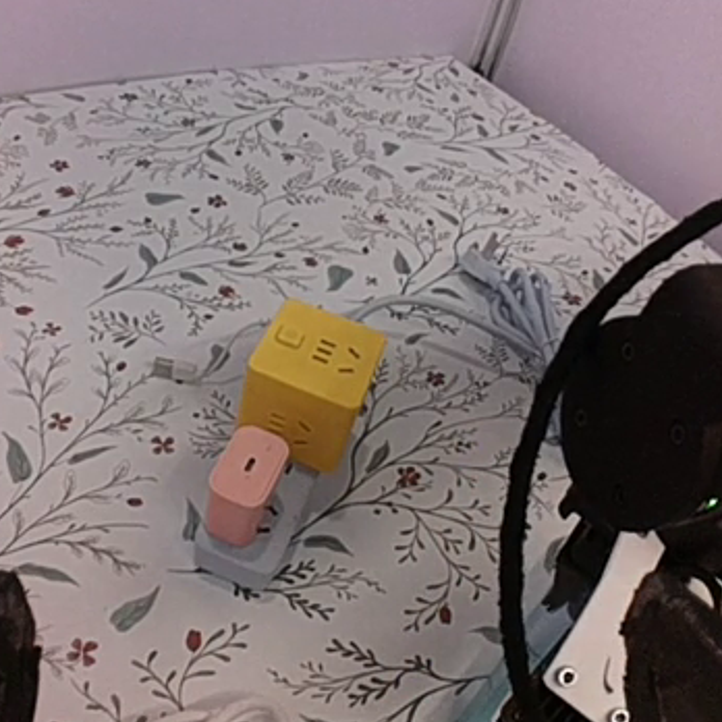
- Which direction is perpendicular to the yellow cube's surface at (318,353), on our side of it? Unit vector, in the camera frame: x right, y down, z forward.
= [0.24, -0.66, -0.71]
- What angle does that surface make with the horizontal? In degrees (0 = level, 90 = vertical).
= 1 deg.
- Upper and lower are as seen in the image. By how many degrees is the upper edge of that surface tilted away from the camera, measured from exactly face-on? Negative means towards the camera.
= 43
